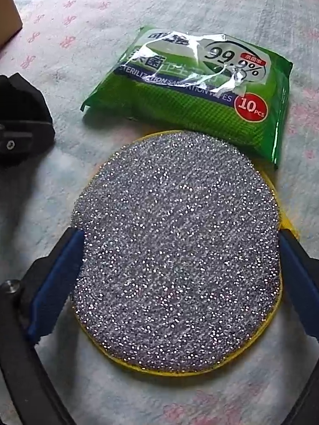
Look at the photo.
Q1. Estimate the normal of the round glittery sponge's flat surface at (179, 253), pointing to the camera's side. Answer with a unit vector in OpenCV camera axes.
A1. (-0.11, -0.31, -0.95)

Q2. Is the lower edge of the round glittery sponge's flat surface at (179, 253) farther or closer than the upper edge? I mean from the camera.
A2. Closer.

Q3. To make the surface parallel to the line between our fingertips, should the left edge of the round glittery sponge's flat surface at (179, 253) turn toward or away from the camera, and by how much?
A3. Turn it 3° toward the camera.

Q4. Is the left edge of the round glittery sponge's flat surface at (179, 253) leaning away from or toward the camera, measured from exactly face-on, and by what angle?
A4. 2° away from the camera.

